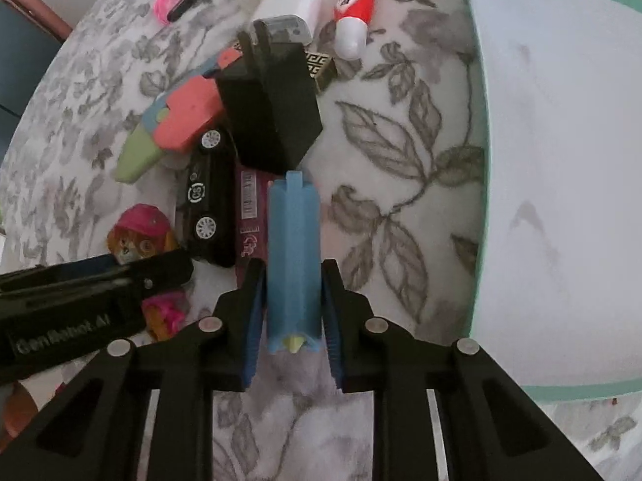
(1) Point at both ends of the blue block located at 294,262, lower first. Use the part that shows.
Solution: 295,353 and 292,170
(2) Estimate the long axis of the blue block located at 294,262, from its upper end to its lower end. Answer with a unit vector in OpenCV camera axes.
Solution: [0.04, 0.98, -0.20]
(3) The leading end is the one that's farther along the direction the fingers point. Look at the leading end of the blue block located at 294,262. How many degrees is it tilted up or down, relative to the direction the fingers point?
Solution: Up by 54 deg.
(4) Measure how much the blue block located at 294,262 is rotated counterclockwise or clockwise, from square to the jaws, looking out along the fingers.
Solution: Counterclockwise by 1 deg.
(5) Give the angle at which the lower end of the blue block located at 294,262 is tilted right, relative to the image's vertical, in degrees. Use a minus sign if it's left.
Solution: 1
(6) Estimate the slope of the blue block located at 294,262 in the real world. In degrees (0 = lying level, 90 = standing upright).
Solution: 0 deg.
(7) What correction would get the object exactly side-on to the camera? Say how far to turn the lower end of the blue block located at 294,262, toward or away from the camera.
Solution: Turn it away from the camera by 8 deg.
